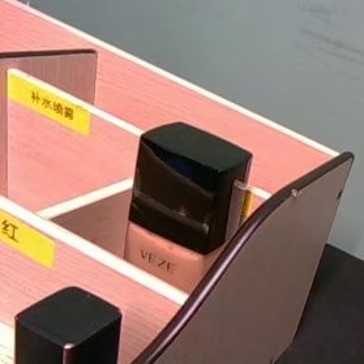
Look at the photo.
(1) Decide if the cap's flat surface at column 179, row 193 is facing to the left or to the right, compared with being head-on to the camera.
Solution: Left
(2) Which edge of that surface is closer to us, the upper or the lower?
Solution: Upper
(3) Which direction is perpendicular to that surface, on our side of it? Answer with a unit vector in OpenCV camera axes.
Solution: [-0.55, 0.32, -0.78]
